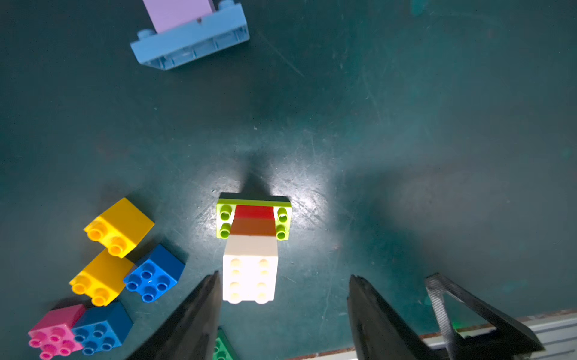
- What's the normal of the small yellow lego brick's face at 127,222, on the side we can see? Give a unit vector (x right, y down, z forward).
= x=0.82, y=-0.54, z=-0.19
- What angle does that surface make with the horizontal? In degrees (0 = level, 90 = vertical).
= 86°.
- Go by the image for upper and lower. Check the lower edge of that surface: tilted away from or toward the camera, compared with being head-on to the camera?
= Toward.
